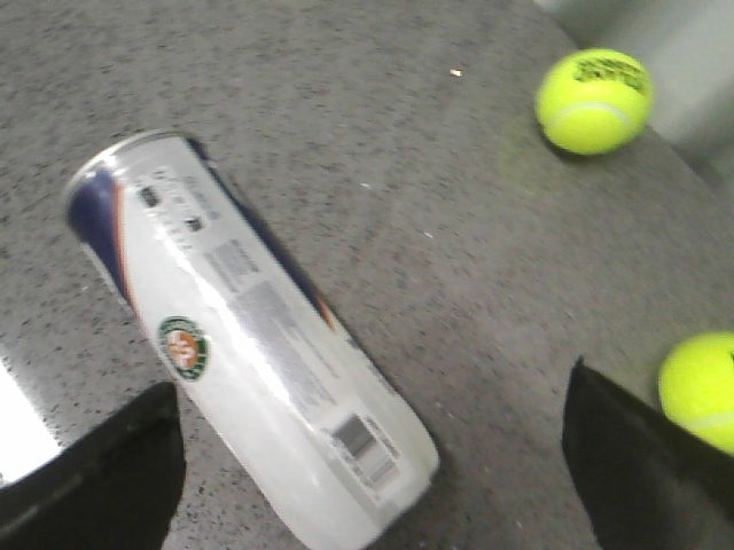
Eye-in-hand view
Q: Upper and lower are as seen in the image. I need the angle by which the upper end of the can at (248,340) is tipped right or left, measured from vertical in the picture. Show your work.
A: Ends: upper (102,152); lower (390,525)
Result: 38° left
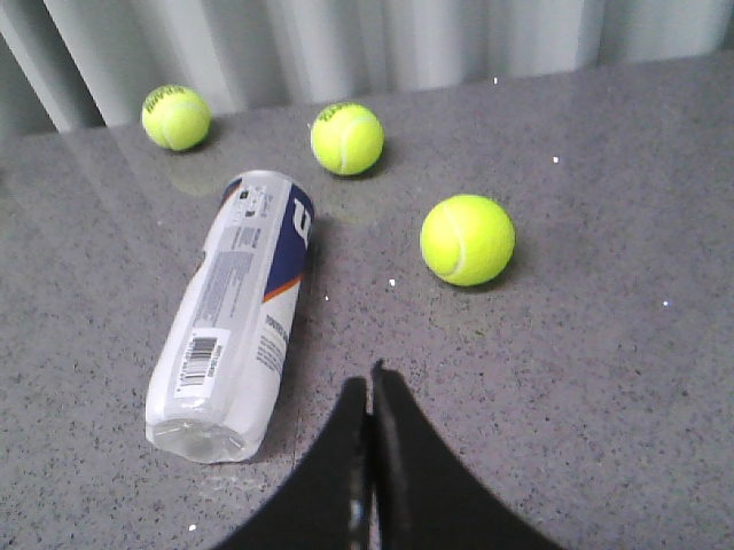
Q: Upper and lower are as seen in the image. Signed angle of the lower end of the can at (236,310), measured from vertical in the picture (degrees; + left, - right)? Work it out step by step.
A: Ends: lower (189,459); upper (279,173)
Result: 17
